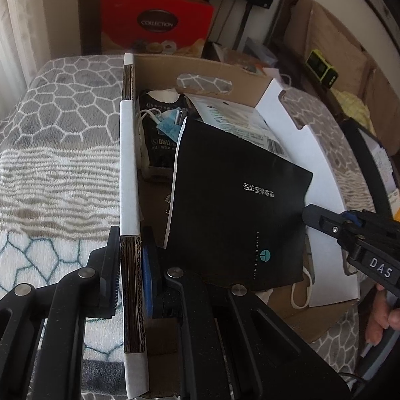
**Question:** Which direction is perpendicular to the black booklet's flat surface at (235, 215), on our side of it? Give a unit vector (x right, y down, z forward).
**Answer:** [0.45, -0.18, -0.87]

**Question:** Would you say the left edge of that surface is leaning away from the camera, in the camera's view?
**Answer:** No.

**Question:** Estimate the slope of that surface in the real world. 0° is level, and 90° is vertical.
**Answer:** 15 deg.

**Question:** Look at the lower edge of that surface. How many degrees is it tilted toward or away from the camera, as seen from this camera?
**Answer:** Toward by 8 deg.

